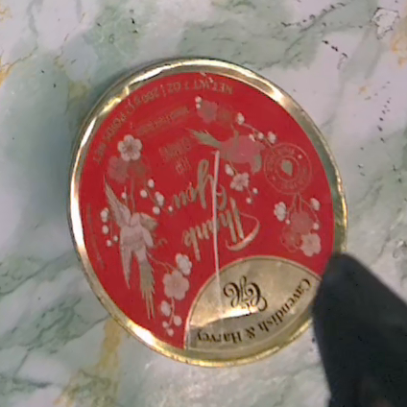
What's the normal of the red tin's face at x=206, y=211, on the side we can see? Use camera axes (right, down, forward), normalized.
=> (0.20, 0.19, -0.96)
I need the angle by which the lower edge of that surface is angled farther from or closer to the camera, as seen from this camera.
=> Farther by 12 degrees
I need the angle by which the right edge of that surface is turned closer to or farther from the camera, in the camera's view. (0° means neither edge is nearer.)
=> Farther by 12 degrees
